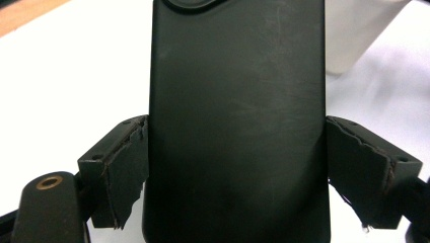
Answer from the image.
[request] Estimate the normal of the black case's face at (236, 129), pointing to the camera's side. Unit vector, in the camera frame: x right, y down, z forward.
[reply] (-0.05, -0.05, -1.00)
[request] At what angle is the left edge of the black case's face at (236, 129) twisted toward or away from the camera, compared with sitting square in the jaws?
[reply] 3 degrees away from the camera
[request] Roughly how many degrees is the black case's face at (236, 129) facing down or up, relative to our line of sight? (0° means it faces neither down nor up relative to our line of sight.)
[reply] 1 degree up
